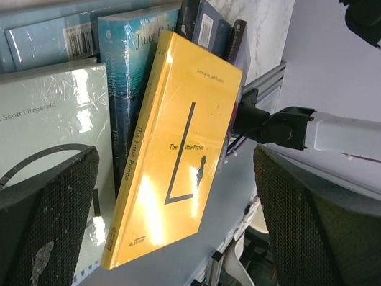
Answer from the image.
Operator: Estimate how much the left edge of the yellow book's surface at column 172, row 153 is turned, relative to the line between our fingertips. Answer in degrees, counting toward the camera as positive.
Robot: 50
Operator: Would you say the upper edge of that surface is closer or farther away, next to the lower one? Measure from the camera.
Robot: Closer.
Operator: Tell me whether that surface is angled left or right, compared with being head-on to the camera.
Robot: Right.
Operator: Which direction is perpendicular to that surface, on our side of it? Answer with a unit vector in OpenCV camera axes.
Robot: x=0.79, y=0.31, z=-0.53
